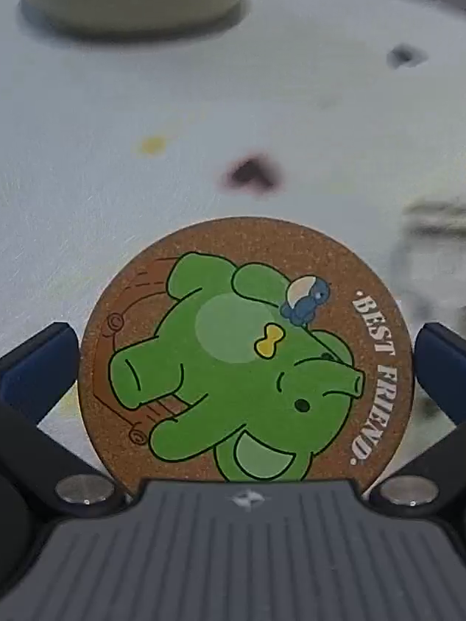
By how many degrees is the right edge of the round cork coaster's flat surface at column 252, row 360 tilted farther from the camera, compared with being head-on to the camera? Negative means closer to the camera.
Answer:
4
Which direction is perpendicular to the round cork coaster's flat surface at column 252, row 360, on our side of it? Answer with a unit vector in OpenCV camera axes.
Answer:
(0.04, -0.20, -0.98)
